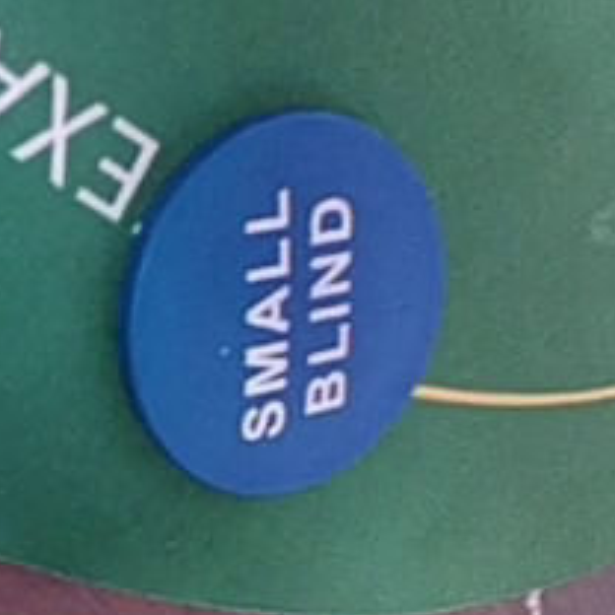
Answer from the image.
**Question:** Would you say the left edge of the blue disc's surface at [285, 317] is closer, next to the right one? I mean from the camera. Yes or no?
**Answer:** Yes

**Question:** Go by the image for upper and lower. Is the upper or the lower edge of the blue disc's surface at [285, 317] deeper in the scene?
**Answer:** Lower

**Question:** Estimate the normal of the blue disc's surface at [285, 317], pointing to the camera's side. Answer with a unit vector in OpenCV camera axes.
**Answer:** (0.57, 0.26, -0.78)

